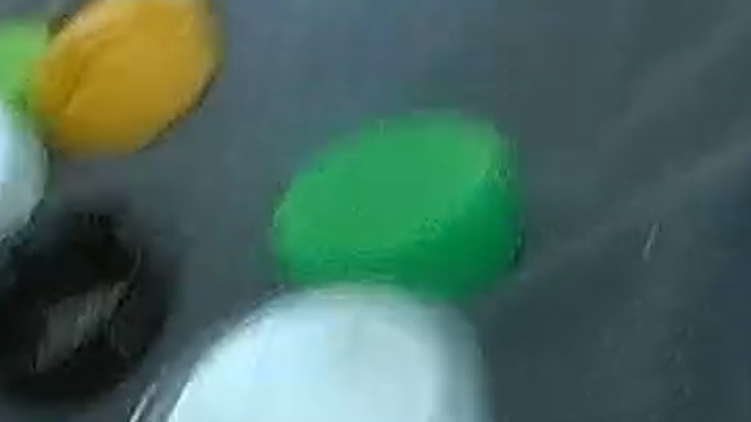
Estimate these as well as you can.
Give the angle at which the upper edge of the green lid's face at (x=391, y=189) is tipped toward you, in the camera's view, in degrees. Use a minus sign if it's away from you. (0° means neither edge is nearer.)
-49
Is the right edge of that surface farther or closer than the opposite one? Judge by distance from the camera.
Closer.
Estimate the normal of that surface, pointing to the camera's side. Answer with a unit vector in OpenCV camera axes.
x=-0.29, y=-0.71, z=-0.64
